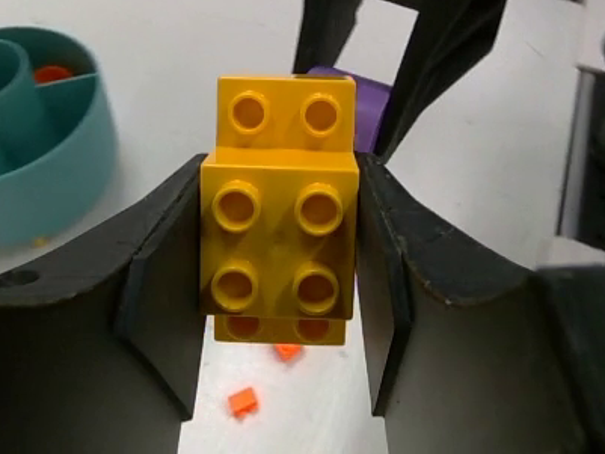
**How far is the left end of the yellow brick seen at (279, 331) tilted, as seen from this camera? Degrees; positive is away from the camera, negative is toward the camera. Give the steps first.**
Ends: left (214, 328); right (344, 333)
Axis, right to left (right, down, forward): x=-1.00, y=-0.03, z=0.04
Result: 4

